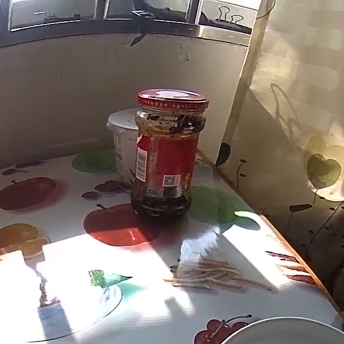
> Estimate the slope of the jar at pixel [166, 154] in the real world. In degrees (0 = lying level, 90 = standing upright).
89 deg
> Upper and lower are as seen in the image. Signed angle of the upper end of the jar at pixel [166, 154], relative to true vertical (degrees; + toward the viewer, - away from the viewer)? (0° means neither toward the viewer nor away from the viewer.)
0
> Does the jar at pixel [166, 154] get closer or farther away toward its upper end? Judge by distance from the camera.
closer
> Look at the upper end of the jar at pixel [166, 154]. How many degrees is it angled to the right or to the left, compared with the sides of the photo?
right by 7 deg
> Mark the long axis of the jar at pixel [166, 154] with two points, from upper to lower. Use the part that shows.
[174, 89] and [158, 219]
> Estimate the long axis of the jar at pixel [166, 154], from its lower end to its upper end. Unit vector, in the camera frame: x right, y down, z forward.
(0.11, -0.91, -0.40)
